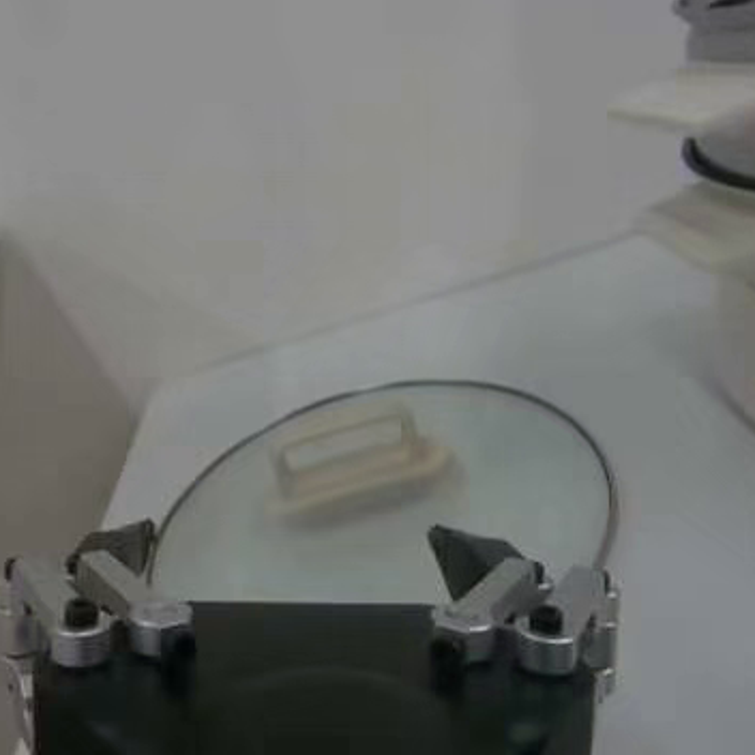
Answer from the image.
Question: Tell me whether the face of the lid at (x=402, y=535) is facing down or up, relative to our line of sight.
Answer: Up

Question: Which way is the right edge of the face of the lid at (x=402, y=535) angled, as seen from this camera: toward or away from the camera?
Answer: Toward

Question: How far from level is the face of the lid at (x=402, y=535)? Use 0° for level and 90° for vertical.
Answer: 1°

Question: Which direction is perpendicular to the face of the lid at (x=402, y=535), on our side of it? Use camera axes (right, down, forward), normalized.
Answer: (-0.25, -0.83, -0.49)

